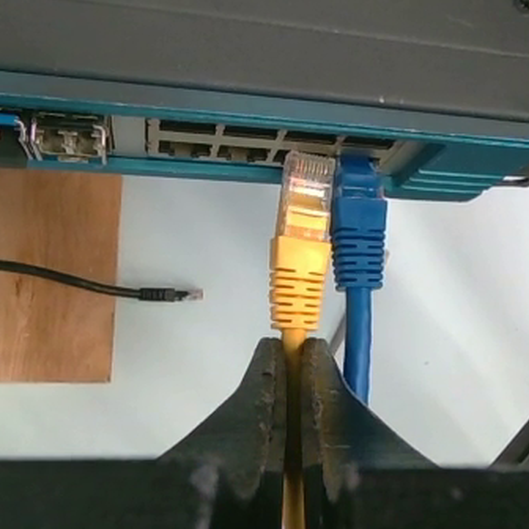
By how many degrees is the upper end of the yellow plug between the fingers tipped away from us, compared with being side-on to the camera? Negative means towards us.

16

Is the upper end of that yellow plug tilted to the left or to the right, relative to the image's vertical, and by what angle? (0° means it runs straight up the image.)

5° right

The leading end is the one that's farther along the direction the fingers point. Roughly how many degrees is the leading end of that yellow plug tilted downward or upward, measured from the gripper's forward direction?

27° up

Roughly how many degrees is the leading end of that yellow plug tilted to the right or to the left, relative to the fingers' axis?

6° right

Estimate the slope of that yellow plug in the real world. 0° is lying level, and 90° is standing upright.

2°

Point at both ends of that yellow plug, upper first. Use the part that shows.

column 310, row 153 and column 295, row 332

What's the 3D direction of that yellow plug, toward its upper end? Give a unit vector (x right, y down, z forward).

(0.10, -0.97, 0.23)

